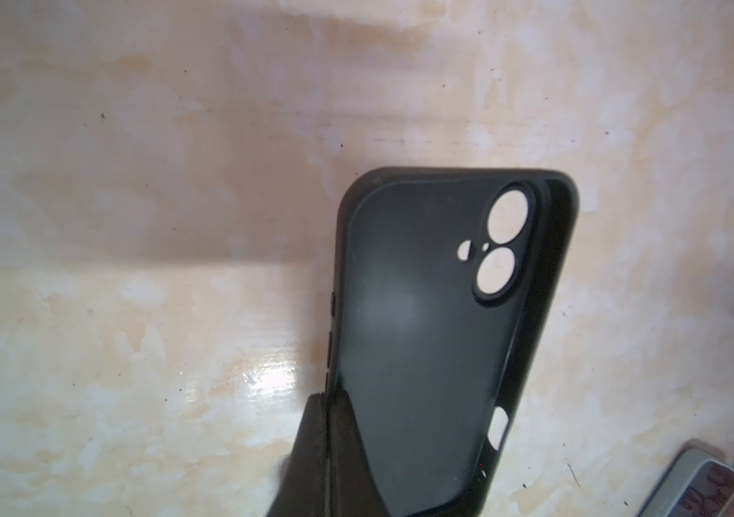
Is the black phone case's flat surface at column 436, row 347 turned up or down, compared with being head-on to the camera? Down
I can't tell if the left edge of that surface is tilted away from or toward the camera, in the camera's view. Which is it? Toward the camera
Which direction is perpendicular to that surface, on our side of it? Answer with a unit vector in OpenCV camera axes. [0.35, 0.36, -0.86]
